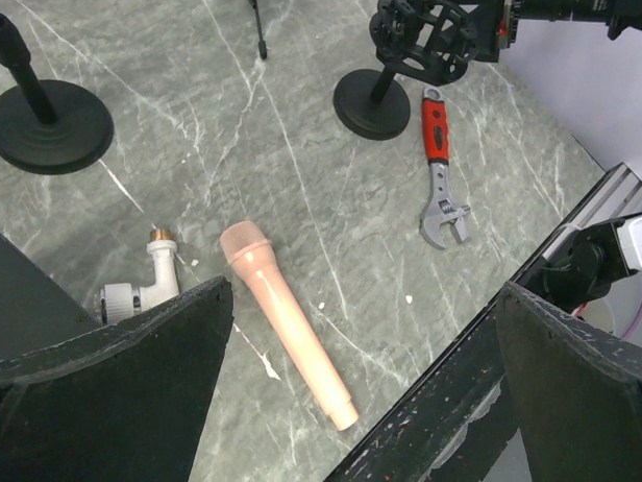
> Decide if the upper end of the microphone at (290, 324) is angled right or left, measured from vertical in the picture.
left
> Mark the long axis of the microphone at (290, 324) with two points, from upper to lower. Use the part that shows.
(231, 226) and (350, 424)
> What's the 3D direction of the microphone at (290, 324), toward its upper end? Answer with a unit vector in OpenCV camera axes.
[-0.52, -0.85, 0.12]
